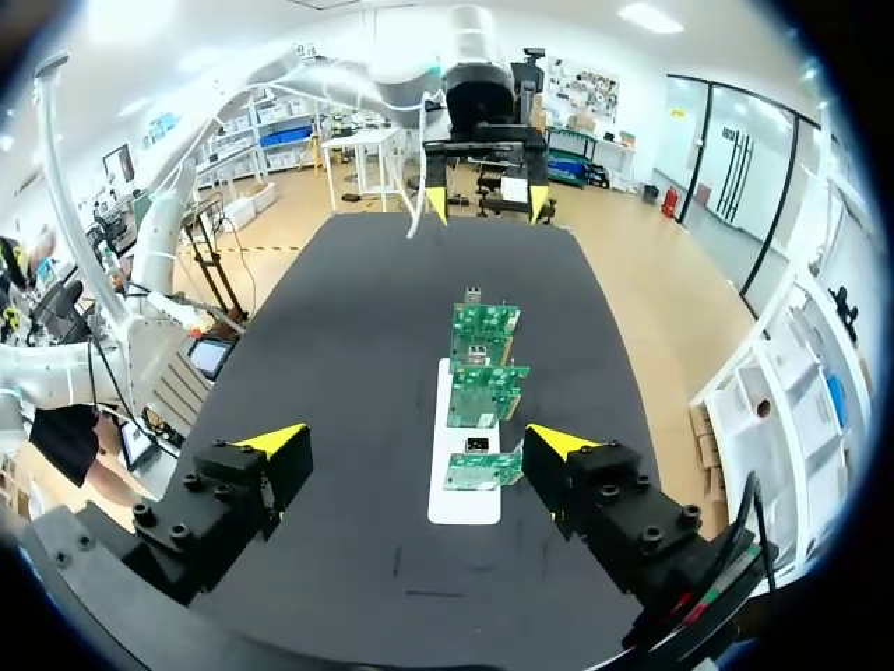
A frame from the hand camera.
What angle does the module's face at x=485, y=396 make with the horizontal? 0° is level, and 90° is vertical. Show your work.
Normal (right, down, forward): (-0.05, 0.73, -0.68)
Up: (0.02, -0.67, -0.74)
Result: 89 degrees
